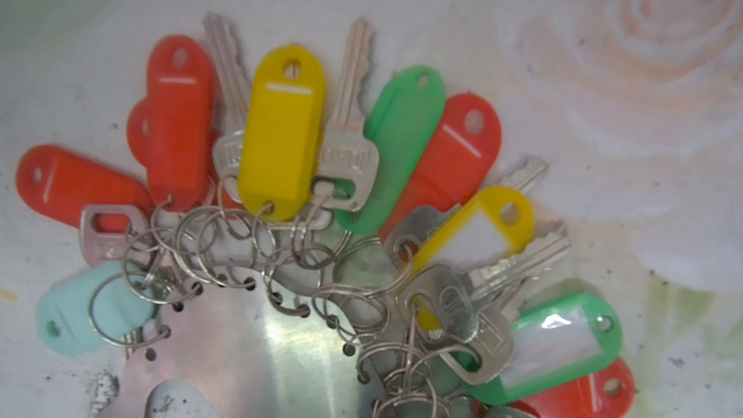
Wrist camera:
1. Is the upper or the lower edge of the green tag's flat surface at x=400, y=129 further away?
upper
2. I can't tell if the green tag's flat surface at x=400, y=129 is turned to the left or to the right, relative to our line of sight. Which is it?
left
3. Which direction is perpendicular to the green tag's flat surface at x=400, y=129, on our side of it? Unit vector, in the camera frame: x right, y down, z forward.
x=-0.47, y=-0.31, z=-0.83
